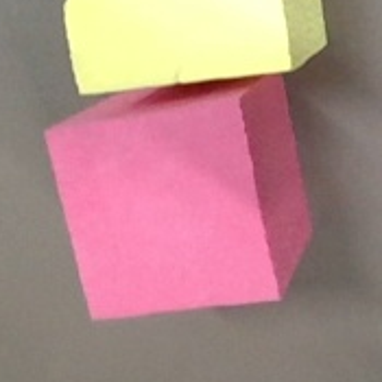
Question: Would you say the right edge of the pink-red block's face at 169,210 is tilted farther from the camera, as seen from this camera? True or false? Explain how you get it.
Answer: Normal (right, down, forward): x=-0.30, y=0.28, z=-0.91
Result: False

